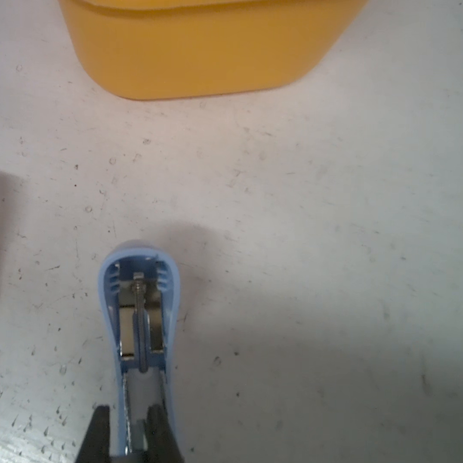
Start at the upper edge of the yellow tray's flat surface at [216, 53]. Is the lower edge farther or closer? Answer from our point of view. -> Farther
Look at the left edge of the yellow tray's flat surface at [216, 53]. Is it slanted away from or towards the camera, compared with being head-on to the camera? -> Towards
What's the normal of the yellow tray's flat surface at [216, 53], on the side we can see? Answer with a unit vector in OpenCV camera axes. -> x=0.10, y=0.99, z=-0.11
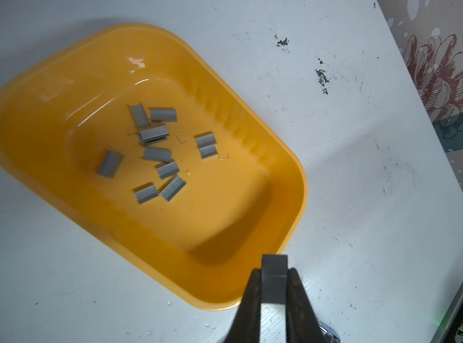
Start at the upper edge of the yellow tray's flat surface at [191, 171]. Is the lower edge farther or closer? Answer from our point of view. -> Closer
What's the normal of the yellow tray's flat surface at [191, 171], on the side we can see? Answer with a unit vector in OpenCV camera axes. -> x=0.22, y=-0.17, z=-0.96
